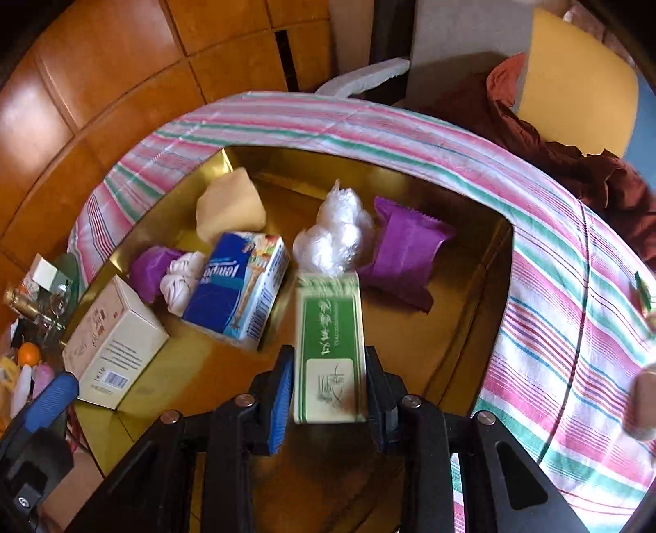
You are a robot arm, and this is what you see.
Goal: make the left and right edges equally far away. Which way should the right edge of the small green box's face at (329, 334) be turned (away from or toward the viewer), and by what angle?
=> Turn it away from the viewer by 8°
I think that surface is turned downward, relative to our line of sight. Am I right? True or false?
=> False
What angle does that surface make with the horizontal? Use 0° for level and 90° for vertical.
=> 5°
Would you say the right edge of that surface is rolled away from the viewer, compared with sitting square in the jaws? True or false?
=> False
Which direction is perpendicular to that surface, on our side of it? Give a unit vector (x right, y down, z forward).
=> x=-0.13, y=-0.61, z=-0.78
